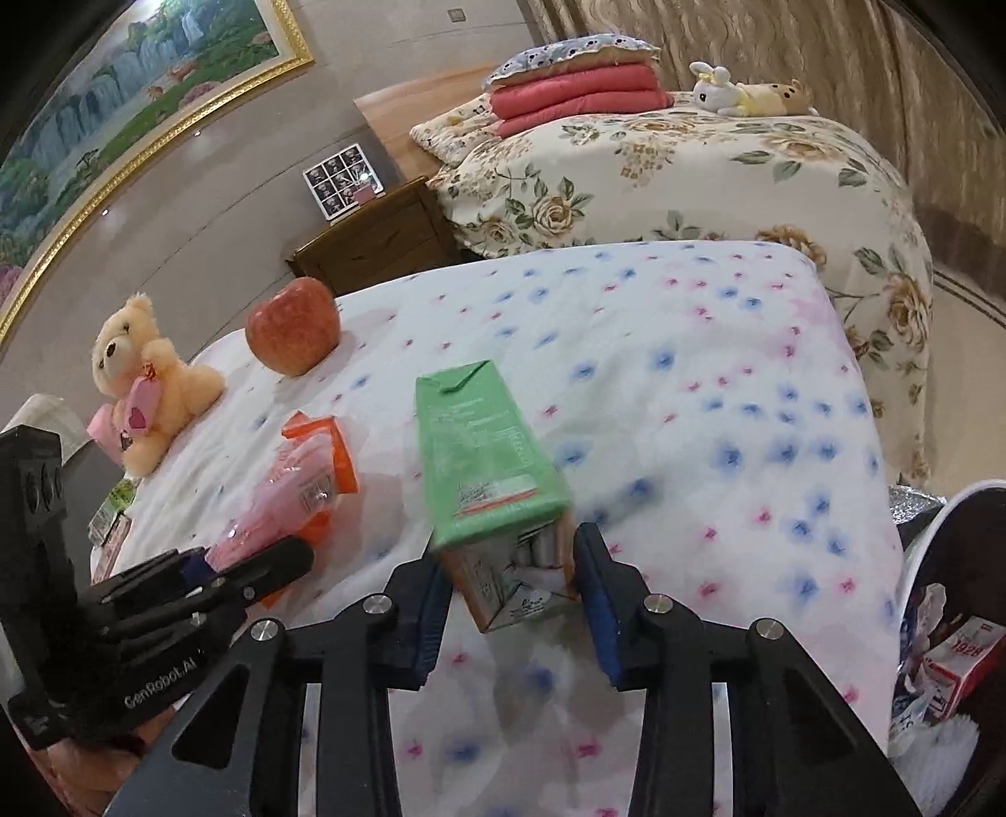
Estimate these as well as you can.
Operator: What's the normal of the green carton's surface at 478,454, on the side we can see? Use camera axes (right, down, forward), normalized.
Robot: [-0.17, -0.83, -0.53]
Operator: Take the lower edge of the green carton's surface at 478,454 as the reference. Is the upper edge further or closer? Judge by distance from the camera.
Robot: Further
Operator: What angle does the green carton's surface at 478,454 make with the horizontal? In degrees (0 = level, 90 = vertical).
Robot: 16 degrees
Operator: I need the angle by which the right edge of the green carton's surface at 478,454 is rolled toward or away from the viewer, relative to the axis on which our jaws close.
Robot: 9 degrees toward
